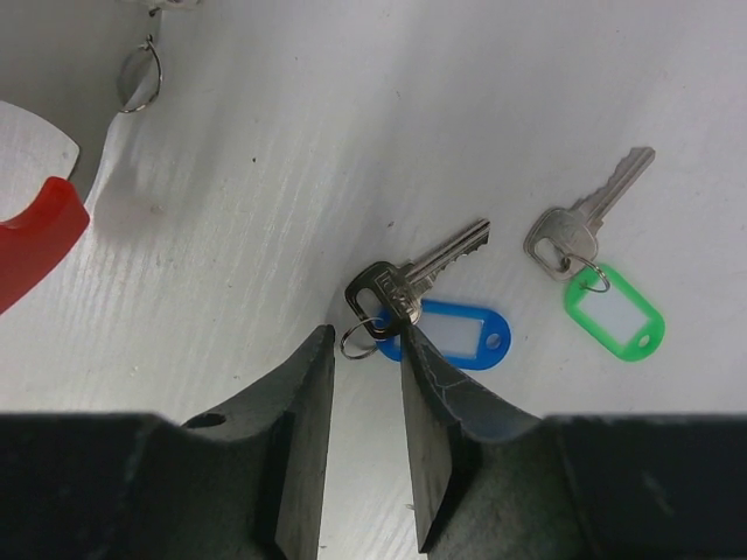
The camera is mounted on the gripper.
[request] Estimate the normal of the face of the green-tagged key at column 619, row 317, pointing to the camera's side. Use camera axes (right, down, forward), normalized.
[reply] (0.17, 0.35, -0.92)
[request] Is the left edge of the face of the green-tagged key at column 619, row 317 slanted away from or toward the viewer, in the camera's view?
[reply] toward
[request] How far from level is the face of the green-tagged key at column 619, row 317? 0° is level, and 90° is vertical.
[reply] 4°
